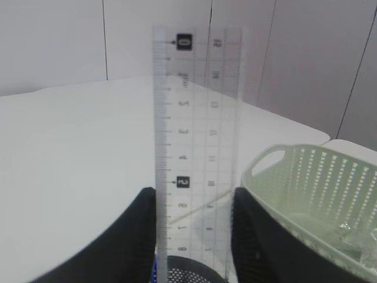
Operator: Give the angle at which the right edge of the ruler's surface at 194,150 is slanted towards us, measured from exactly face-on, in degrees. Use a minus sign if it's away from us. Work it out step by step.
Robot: Normal (right, down, forward): [0.07, 0.28, -0.96]
Result: -5
